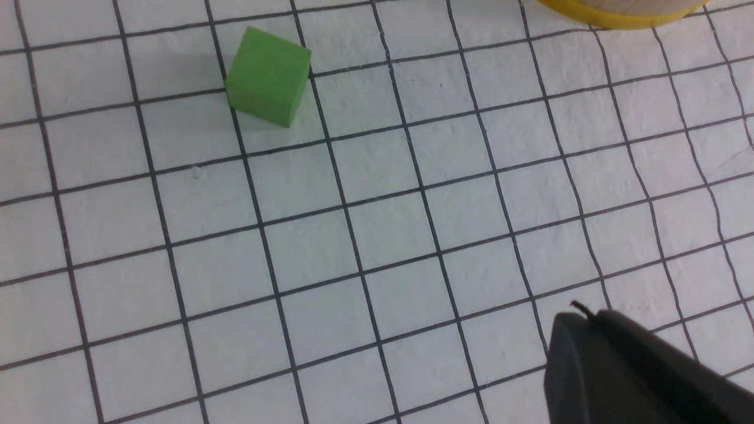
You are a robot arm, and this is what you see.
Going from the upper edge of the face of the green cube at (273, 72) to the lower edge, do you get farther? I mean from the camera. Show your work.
Normal (right, down, forward): (0.18, -0.15, -0.97)
Result: no

